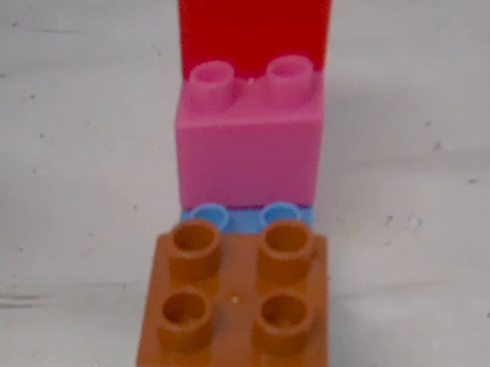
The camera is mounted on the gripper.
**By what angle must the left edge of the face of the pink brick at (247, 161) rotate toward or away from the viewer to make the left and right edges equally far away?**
turn it 3° toward the viewer

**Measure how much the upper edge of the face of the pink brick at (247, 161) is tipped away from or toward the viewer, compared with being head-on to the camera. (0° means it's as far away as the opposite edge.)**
29° toward the viewer

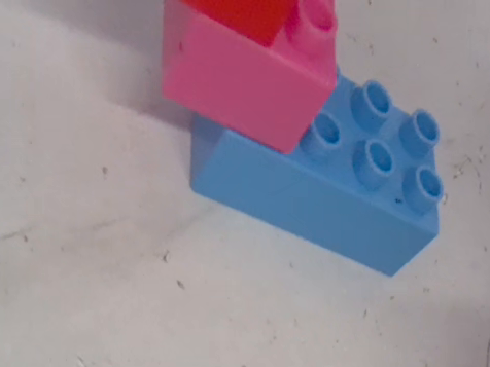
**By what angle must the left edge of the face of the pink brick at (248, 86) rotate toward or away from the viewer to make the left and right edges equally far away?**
0°

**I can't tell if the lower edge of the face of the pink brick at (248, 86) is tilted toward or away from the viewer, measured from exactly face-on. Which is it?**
away from the viewer

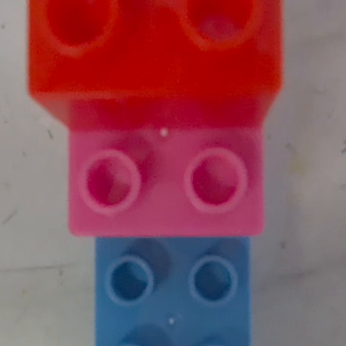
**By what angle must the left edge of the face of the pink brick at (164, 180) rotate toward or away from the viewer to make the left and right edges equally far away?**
turn it 7° toward the viewer

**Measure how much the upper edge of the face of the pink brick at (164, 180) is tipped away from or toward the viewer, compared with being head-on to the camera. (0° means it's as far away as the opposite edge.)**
4° away from the viewer

